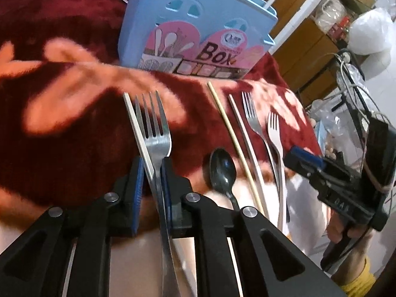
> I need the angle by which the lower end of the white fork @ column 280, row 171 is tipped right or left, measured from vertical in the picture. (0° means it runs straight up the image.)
6° right
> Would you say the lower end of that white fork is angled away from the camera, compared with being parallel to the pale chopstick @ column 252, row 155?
No
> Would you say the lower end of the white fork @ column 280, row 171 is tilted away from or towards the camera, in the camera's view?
Towards the camera
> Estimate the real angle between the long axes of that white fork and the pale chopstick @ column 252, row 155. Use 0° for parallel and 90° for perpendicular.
20°
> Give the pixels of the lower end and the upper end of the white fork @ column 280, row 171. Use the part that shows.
column 282, row 231 and column 270, row 111
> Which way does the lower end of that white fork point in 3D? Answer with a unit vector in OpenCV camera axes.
(-0.03, 0.91, -0.42)
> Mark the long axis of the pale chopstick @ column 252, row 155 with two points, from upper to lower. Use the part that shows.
column 229, row 94 and column 268, row 218
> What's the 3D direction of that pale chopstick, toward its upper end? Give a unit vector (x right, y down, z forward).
(-0.26, -0.94, 0.23)
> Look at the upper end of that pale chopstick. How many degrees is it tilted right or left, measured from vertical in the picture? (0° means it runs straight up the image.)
17° left
